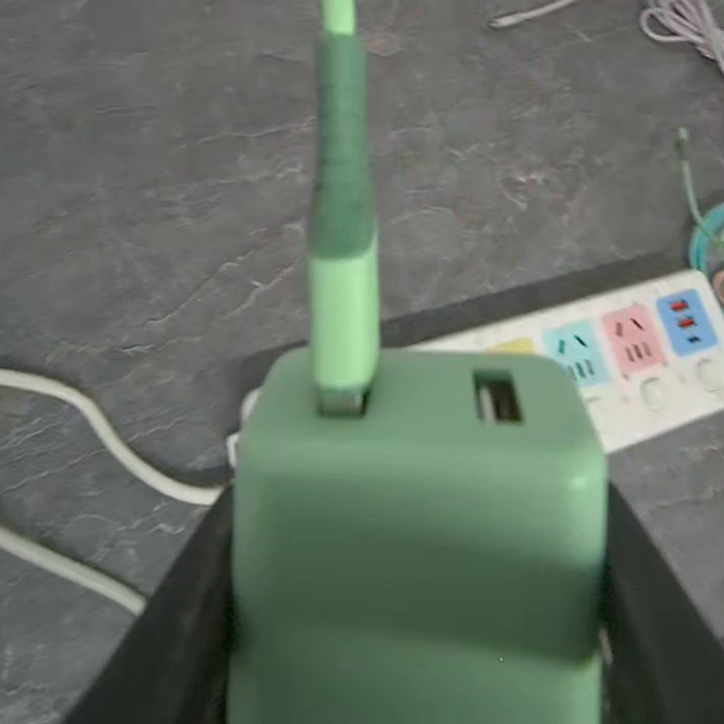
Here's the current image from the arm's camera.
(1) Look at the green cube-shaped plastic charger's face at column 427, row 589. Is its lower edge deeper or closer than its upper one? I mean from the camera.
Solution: deeper
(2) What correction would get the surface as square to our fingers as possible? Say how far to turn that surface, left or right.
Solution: turn it right by 1°
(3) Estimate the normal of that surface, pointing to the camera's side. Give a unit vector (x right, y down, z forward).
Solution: (-0.09, 0.40, -0.91)
